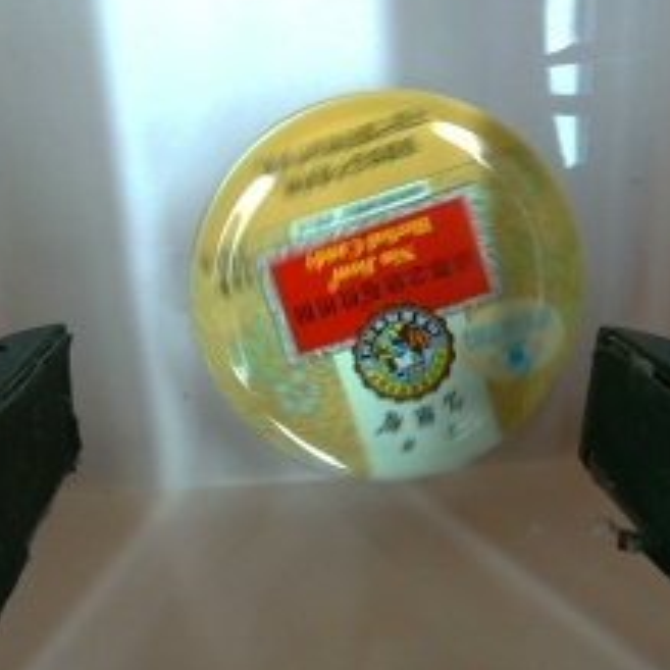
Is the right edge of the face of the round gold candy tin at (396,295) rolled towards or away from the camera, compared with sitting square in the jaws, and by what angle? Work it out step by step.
Normal (right, down, forward): (0.12, 0.28, -0.95)
Line between the fingertips: (0.99, 0.00, 0.11)
Result: 1 deg away.
